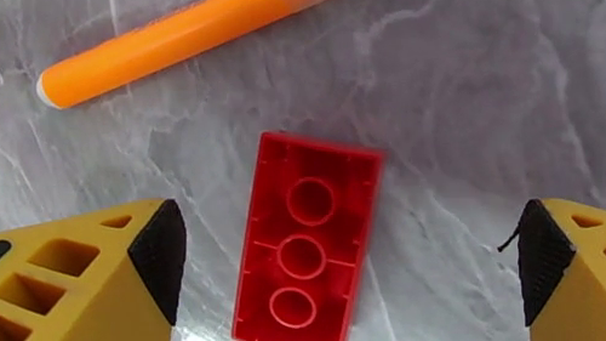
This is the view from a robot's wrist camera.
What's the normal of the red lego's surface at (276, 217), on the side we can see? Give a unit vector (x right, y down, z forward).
x=-0.22, y=0.13, z=-0.97

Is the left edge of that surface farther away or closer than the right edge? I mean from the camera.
Farther away

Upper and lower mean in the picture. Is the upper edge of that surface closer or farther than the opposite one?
Closer

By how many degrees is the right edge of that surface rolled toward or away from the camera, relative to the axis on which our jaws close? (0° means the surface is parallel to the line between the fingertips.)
Toward the camera by 8 deg

